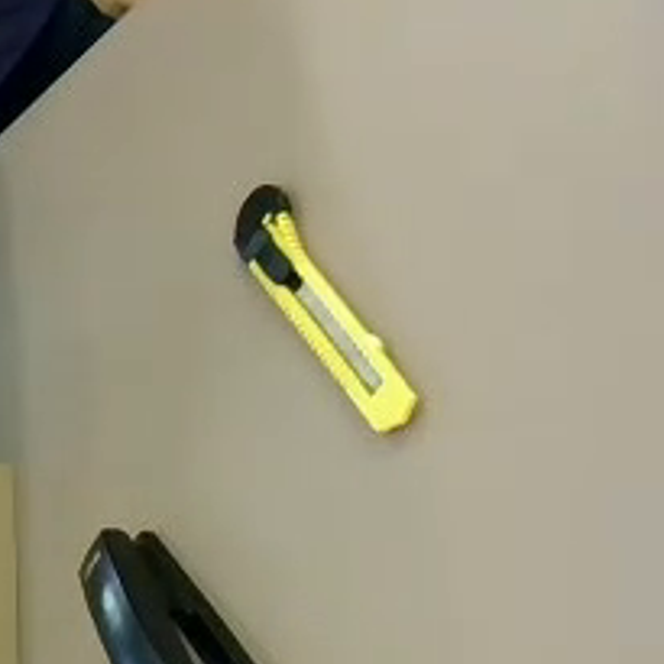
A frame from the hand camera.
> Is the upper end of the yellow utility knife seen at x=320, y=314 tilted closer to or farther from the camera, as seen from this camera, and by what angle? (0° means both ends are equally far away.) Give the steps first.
Ends: upper x=235, y=206; lower x=401, y=425
Axis, lower to upper (right, down, forward): [-0.50, -0.64, 0.59]
Result: Farther from the camera by 38°
